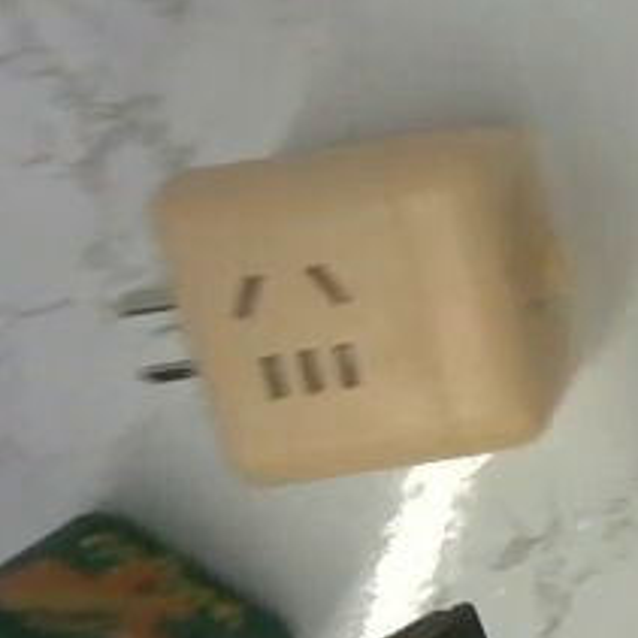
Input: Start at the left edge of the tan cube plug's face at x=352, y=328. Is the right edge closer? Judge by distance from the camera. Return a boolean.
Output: true
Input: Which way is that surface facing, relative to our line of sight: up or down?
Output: down
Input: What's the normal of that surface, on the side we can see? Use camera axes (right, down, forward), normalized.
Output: (-0.29, 0.18, -0.94)
